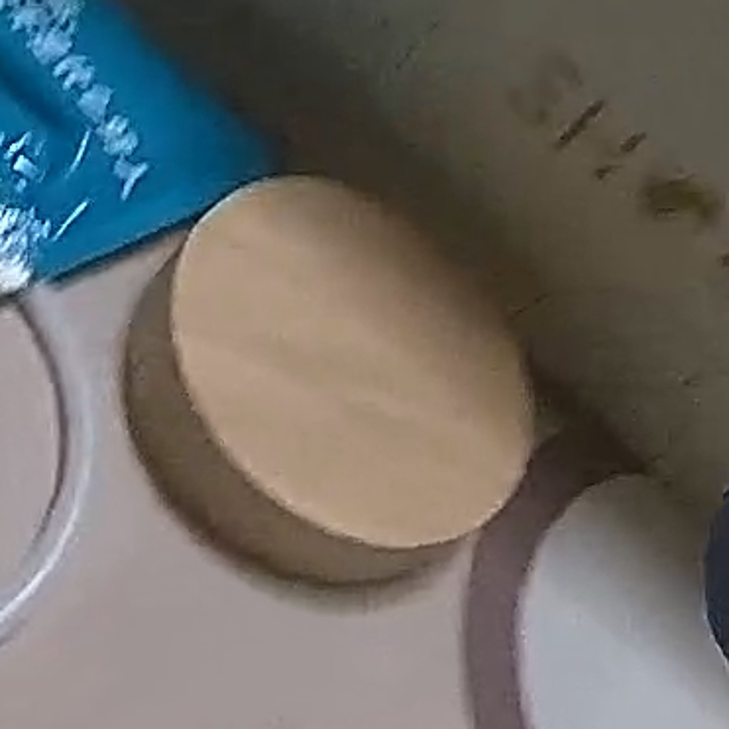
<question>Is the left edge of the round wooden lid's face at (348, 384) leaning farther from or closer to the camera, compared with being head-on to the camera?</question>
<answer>closer to the camera</answer>
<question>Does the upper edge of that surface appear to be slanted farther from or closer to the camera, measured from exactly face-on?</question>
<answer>farther from the camera</answer>
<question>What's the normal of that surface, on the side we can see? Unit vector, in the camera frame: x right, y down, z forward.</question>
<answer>(0.50, -0.46, -0.73)</answer>
